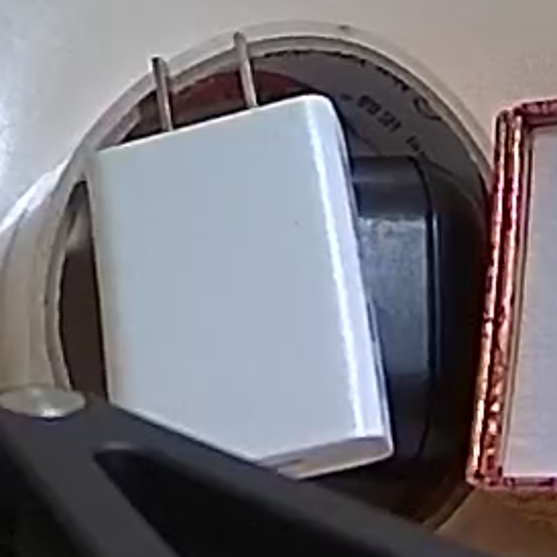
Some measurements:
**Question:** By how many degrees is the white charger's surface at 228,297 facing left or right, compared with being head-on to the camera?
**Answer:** 3° left

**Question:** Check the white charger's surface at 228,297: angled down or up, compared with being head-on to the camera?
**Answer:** up

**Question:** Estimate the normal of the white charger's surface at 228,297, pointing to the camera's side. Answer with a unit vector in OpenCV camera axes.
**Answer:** (-0.02, -0.23, -0.97)

